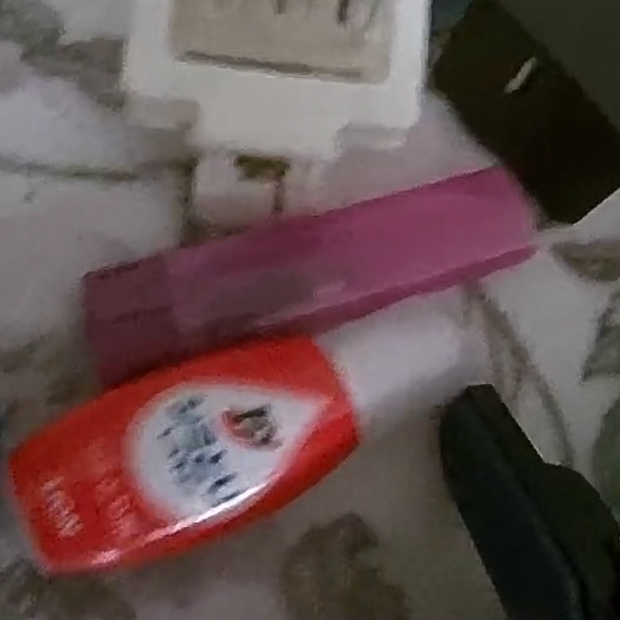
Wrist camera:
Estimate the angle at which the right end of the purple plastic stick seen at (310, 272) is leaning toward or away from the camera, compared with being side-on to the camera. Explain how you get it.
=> Ends: right (533, 207); left (85, 330)
Axis, left to right (right, down, forward): [0.94, -0.26, 0.21]
Result: away by 14 deg
